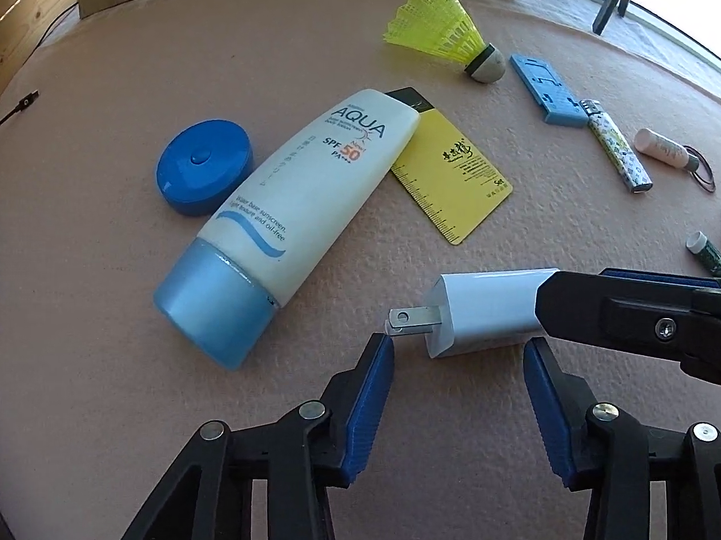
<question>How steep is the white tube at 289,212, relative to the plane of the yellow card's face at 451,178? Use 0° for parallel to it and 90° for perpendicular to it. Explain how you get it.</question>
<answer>Ends: lower 195,343; upper 400,94
Axis, upper to lower (right, down, forward): (-0.49, 0.77, -0.40)
Other normal: (0.04, -0.37, -0.93)
Result: 4°</answer>
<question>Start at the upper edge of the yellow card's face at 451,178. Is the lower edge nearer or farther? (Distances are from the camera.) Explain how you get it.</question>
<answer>Normal (right, down, forward): (0.04, -0.37, -0.93)
Result: nearer</answer>
